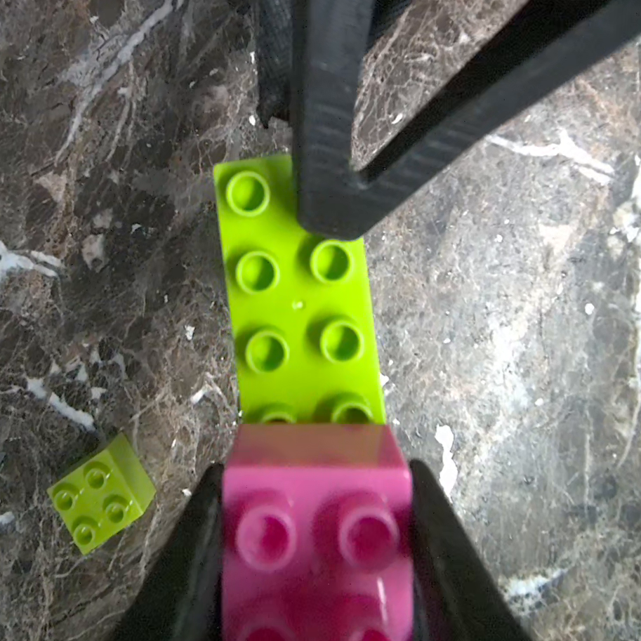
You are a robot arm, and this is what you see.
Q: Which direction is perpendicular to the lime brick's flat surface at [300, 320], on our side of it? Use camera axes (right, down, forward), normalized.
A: (0.01, 0.12, -0.99)
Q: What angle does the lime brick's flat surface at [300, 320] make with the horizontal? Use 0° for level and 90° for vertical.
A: 3°.
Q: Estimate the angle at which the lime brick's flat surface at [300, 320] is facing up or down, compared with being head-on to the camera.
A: 7° down.
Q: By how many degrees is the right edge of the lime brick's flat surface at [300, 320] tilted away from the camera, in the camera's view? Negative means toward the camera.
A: -2
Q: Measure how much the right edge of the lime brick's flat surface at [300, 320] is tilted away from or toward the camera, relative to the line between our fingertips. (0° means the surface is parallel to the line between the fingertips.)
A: 1° toward.
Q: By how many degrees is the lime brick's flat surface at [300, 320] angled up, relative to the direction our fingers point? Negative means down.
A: 32
